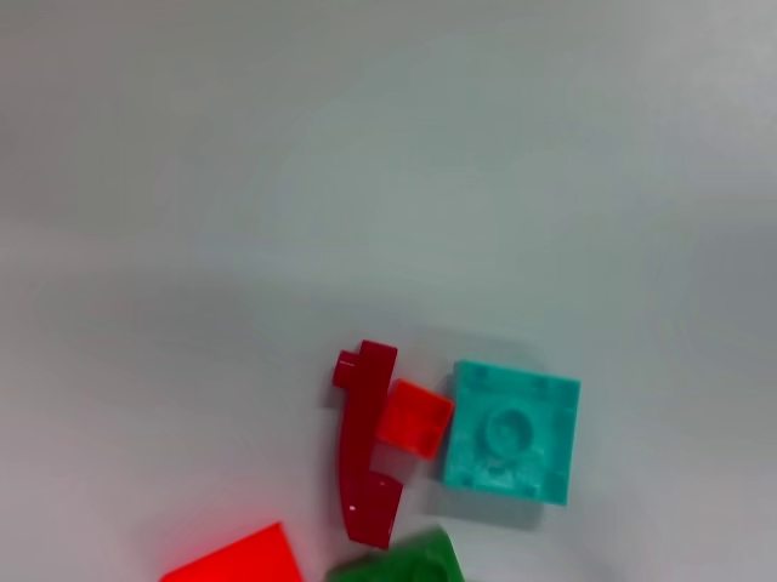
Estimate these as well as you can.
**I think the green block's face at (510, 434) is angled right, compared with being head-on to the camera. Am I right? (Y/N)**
Y

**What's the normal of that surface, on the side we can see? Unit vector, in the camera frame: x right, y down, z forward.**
x=0.11, y=-0.14, z=-0.98

